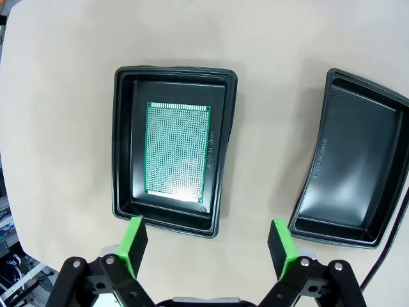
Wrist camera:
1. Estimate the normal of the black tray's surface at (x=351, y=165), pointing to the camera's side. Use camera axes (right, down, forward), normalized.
(-0.20, 0.18, -0.96)
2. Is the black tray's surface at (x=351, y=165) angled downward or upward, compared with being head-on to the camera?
down
